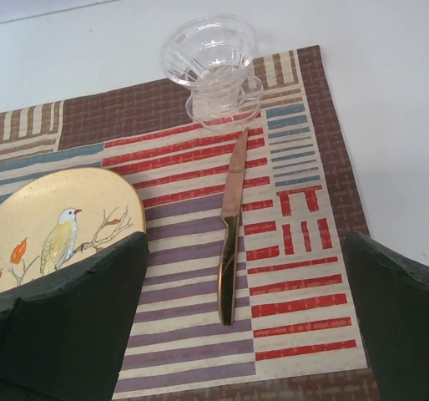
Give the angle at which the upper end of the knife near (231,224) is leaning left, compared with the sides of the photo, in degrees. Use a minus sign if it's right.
-5
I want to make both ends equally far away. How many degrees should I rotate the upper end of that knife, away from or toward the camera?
turn it toward the camera by 23 degrees
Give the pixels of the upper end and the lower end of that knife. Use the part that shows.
(240,128) and (222,325)
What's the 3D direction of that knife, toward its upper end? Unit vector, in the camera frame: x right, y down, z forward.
x=0.10, y=-0.90, z=0.43
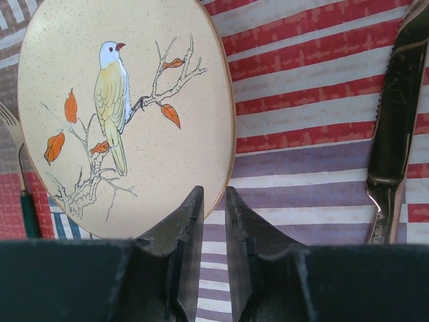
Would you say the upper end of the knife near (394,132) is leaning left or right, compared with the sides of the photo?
right
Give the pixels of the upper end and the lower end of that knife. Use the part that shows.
(414,0) and (378,246)
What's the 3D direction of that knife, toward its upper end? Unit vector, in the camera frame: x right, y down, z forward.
x=0.00, y=-0.98, z=-0.21
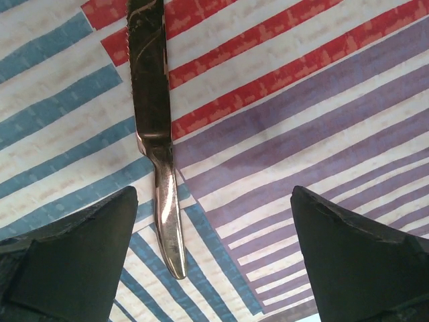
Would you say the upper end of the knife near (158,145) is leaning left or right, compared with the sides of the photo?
left
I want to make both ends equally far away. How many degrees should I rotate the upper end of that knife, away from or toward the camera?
turn it away from the camera by 26 degrees
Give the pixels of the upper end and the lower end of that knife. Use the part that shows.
(138,0) and (178,279)
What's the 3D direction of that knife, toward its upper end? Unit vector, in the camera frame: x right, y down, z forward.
x=-0.04, y=-0.91, z=-0.42
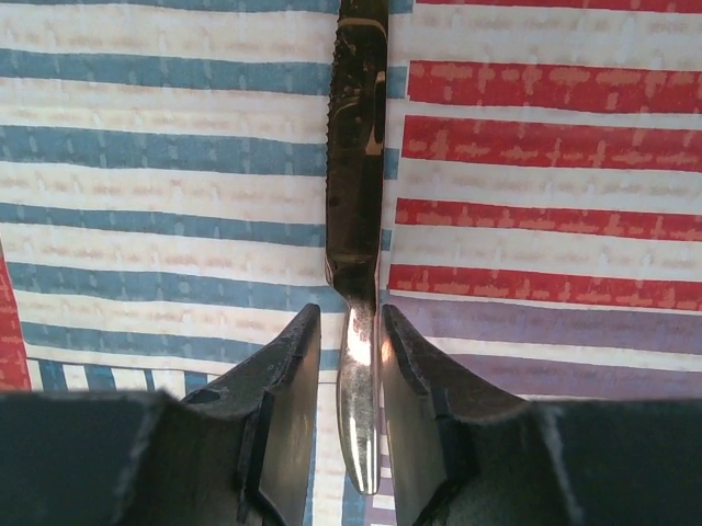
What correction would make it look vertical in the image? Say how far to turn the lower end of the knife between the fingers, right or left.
turn it left by 1 degree
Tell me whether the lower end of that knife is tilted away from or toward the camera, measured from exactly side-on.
away from the camera
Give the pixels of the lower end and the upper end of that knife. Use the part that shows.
(360,493) and (354,0)
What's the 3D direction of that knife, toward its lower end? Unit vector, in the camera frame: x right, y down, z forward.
x=0.02, y=0.95, z=0.32
